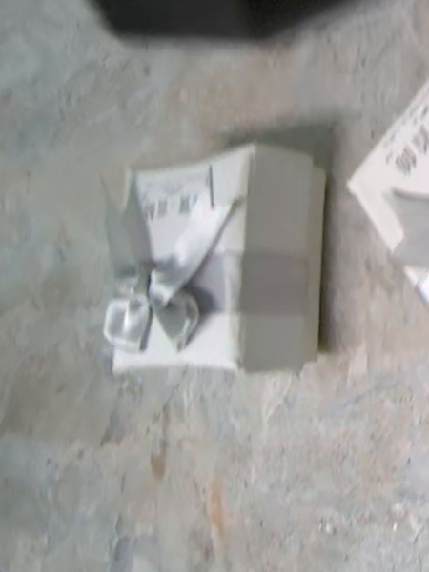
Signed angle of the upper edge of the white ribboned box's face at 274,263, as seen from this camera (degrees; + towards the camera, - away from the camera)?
-5
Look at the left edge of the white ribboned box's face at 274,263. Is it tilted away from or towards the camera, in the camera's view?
Towards.
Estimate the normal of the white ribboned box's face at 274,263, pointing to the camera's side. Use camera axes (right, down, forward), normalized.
(0.52, -0.05, -0.85)
